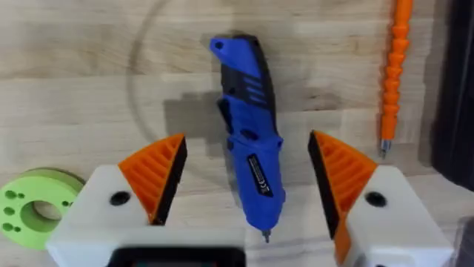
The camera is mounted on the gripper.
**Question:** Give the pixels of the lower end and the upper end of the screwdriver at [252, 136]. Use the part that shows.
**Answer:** [269, 241] and [236, 33]

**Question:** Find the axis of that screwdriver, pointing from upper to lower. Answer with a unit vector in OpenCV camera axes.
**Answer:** [0.16, 0.95, 0.27]

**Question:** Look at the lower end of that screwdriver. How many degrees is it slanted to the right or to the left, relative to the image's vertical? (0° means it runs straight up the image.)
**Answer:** 9 degrees to the right

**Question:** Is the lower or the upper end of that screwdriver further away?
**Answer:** the lower end

